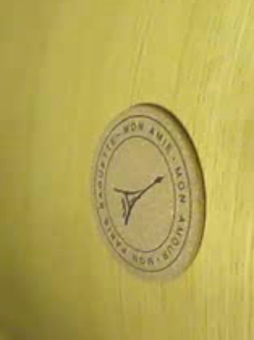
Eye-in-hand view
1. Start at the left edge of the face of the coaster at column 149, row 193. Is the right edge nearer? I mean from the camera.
yes
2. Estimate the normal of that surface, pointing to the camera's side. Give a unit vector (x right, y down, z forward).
[-0.80, 0.00, -0.59]
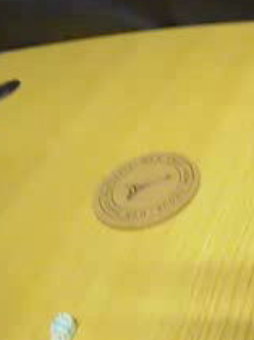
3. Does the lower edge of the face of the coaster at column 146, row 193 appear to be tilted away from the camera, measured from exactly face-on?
no
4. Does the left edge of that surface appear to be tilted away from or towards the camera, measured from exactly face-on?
away from the camera
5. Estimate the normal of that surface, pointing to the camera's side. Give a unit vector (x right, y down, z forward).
[-0.32, -0.76, -0.56]
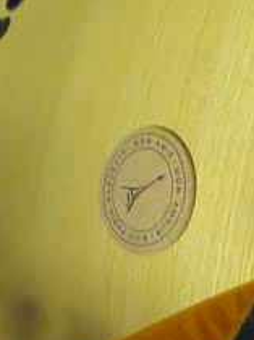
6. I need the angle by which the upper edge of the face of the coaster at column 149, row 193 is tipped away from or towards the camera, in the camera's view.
10 degrees away from the camera
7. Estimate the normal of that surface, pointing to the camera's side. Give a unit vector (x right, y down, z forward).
[-0.75, -0.17, -0.64]
